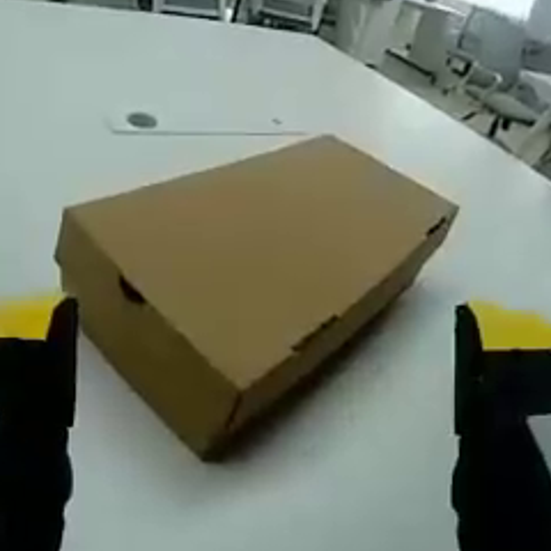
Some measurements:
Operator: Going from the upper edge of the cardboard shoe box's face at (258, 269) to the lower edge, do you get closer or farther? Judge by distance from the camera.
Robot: Closer
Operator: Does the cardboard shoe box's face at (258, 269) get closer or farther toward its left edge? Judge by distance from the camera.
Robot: Closer
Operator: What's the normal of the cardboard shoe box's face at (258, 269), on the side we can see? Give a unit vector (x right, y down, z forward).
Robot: [0.26, -0.72, -0.64]
